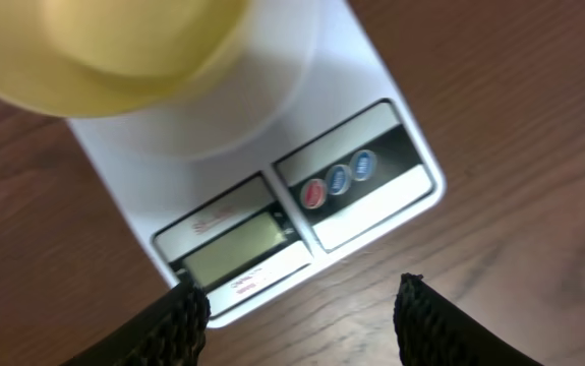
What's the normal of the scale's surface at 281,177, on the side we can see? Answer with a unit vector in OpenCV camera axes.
x=-0.01, y=0.11, z=-0.99
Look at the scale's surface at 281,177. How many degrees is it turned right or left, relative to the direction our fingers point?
2 degrees right
